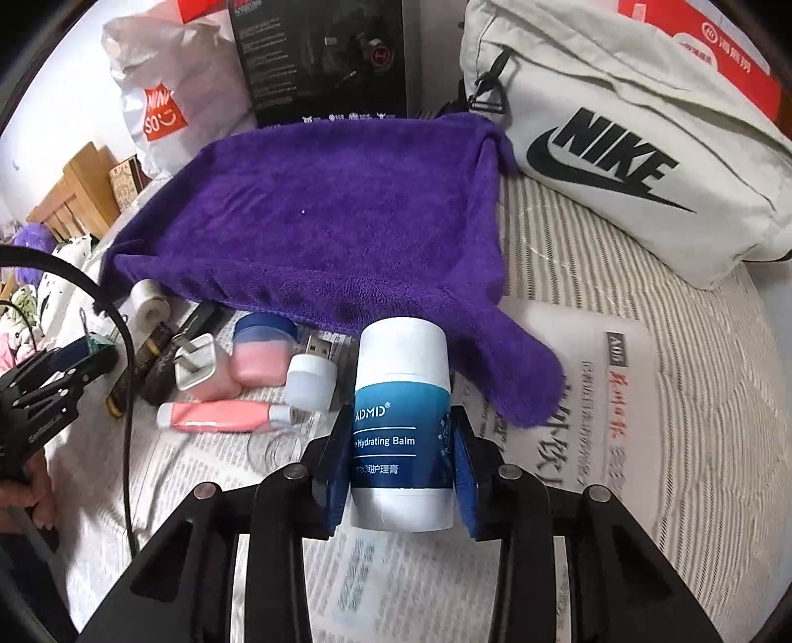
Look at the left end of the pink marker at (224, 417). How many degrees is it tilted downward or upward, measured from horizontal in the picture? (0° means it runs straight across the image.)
1 degree downward
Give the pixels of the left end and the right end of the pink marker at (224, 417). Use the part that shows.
(156, 416) and (294, 414)
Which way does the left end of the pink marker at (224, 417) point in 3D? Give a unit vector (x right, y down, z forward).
(-0.99, 0.10, -0.03)
